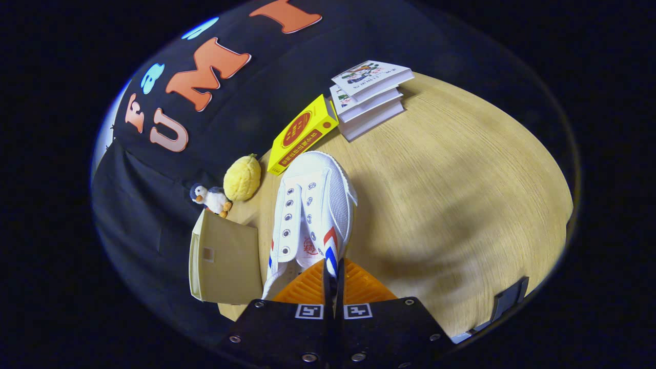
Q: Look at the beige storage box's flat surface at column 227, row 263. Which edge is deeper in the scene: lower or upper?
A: Upper.
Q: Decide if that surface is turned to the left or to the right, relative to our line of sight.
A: Right.
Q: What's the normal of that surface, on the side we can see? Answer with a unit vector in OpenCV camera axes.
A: [0.78, -0.54, -0.33]
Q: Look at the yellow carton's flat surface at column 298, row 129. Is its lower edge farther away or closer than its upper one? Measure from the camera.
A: Closer.
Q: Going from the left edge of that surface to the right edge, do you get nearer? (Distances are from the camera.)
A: Yes.
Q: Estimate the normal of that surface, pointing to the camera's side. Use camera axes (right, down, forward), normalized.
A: [-0.71, -0.35, -0.61]
